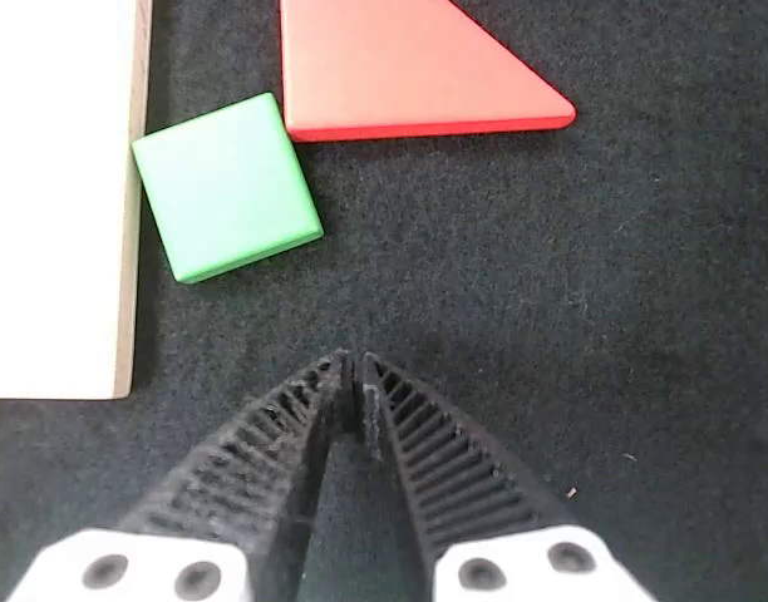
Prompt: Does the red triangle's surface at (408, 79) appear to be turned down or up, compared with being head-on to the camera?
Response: up

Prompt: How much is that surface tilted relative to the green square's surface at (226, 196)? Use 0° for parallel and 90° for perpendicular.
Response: 2°

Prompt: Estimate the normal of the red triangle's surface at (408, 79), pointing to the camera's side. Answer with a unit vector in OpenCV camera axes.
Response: [-0.02, -0.14, -0.99]

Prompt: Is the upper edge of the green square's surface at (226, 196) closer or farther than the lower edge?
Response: farther

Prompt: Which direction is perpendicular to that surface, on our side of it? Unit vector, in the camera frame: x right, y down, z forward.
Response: [-0.04, -0.10, -0.99]

